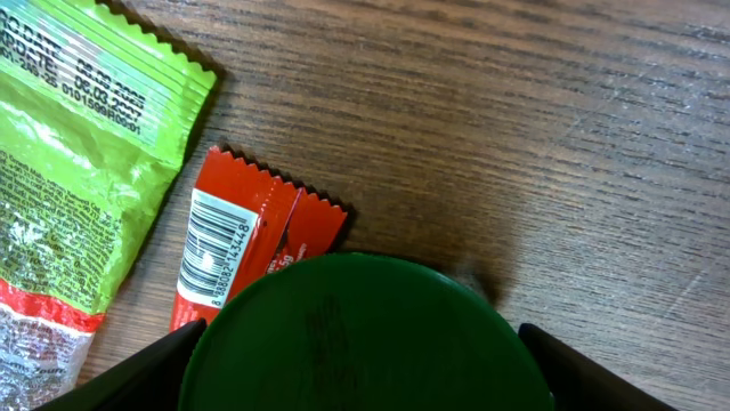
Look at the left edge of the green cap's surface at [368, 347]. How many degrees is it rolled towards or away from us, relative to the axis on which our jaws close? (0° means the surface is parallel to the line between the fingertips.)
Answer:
6° towards.
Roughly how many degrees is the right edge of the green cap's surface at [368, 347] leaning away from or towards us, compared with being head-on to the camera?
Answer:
7° away.
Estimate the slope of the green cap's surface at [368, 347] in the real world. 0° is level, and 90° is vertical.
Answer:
81°.
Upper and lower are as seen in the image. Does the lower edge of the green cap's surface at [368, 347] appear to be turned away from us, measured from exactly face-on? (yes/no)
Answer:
No.
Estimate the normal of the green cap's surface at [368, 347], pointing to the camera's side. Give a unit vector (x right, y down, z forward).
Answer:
[0.10, -0.74, -0.67]
